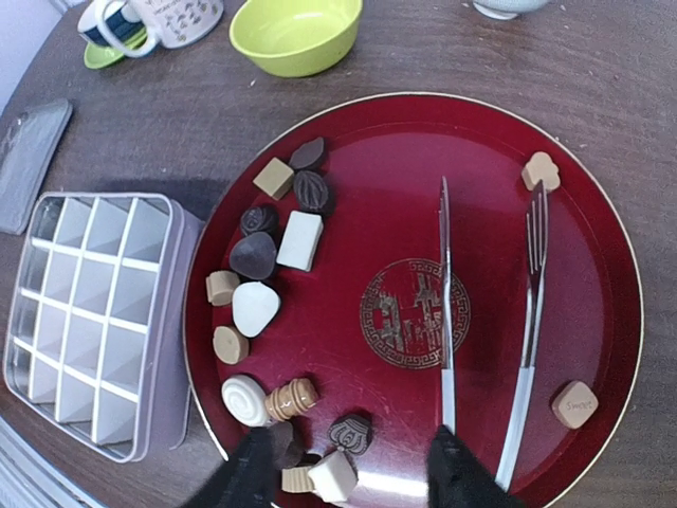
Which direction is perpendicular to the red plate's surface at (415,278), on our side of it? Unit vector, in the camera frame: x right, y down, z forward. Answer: (-0.18, -0.25, -0.95)
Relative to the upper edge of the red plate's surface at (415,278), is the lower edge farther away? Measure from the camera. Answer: No.
